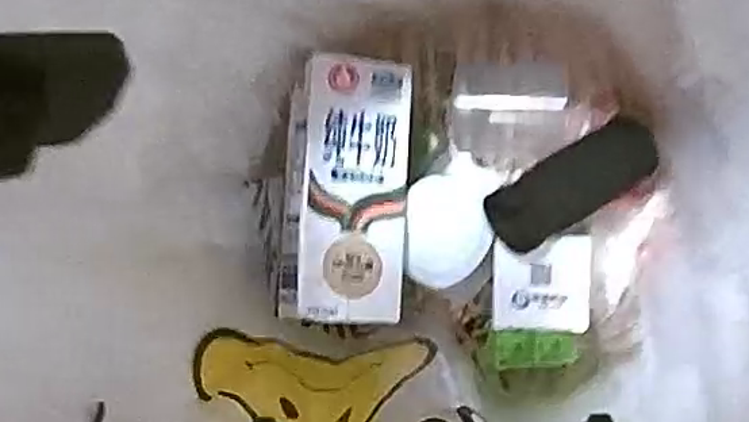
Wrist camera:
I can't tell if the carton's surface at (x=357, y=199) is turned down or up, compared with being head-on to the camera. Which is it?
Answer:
up
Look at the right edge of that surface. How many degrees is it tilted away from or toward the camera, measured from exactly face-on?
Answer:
away from the camera by 12 degrees
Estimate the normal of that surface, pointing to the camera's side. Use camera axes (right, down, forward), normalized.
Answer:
x=0.22, y=-0.13, z=-0.96
